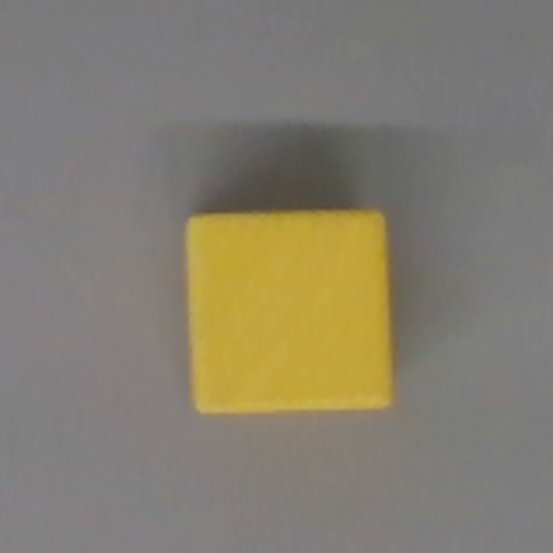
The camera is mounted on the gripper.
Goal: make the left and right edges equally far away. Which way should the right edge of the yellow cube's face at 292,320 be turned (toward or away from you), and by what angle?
turn it 5° toward me

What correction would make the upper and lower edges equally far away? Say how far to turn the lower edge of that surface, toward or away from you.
turn it 3° away from me

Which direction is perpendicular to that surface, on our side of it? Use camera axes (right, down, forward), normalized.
(0.07, -0.08, -0.99)

